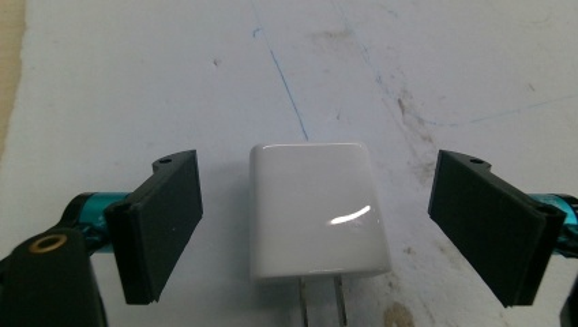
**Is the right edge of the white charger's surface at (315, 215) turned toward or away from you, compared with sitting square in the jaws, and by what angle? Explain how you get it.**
Normal (right, down, forward): [0.01, -0.46, -0.89]
Line between the fingertips: [1.00, 0.00, 0.00]
Result: 1° away

